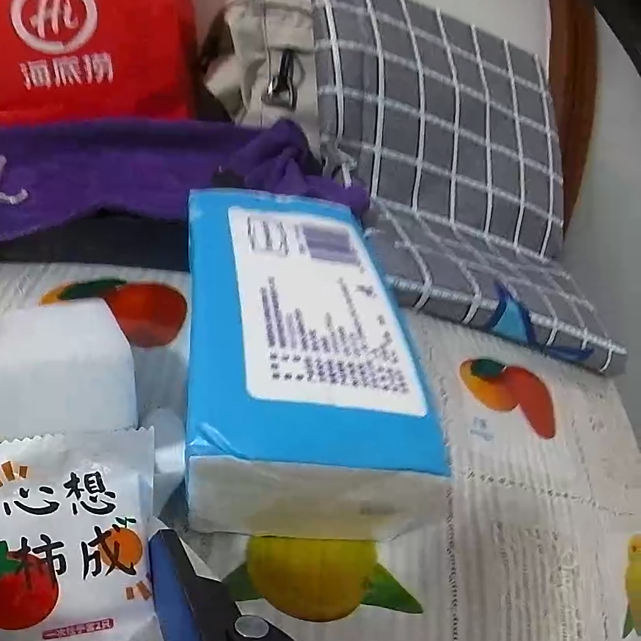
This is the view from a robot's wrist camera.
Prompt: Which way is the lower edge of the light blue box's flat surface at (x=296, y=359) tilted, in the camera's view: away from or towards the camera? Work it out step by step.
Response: Normal (right, down, forward): x=0.25, y=-0.73, z=-0.63
Result: towards

